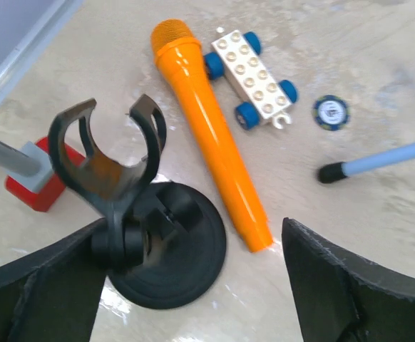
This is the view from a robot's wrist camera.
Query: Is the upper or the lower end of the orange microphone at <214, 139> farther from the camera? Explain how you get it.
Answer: Ends: lower <263, 249>; upper <162, 21>
Axis, upper to lower (right, down, forward): x=0.40, y=0.91, z=-0.10
Result: Upper.
